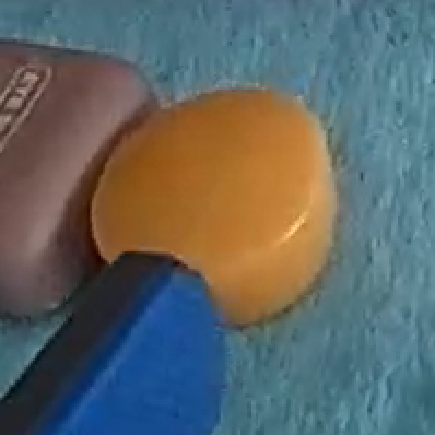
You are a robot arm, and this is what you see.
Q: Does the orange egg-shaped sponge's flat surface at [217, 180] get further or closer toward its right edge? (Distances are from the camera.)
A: Closer
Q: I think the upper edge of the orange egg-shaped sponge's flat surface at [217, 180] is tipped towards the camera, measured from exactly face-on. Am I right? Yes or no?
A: No
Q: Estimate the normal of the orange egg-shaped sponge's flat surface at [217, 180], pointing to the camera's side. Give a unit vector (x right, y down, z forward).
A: [-0.38, -0.58, -0.71]
